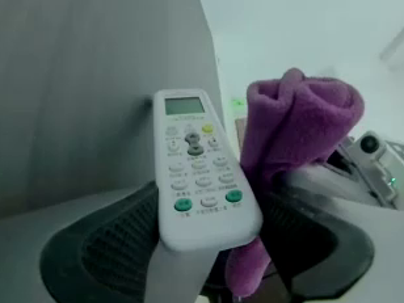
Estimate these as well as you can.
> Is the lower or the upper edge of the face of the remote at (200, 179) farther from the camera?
Upper
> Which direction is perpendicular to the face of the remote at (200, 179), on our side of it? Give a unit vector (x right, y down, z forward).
x=0.03, y=-0.62, z=-0.79
